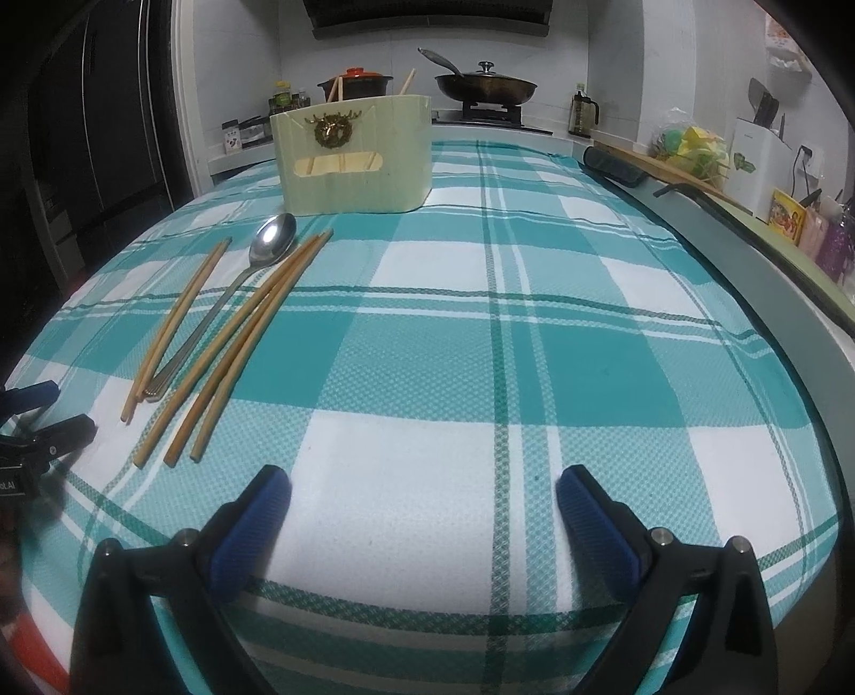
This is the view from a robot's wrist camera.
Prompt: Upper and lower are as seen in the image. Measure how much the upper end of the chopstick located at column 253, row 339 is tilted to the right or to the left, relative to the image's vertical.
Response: 30° to the right

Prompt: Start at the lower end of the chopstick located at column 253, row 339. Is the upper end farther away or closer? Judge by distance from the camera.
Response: farther away

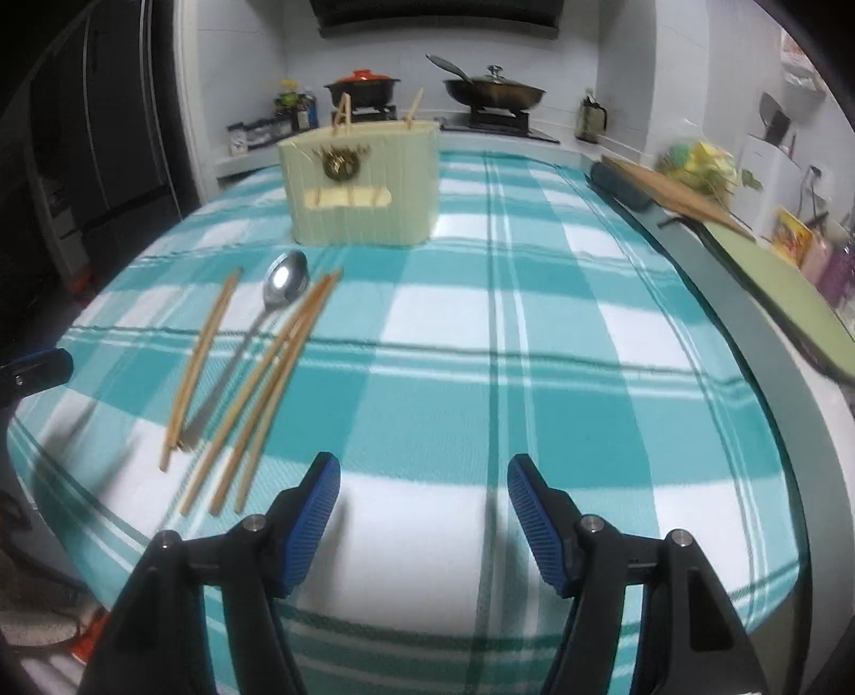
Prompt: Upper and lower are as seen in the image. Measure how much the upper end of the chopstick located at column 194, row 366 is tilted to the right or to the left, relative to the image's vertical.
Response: 20° to the right

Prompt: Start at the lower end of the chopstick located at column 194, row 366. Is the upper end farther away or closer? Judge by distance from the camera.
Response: farther away

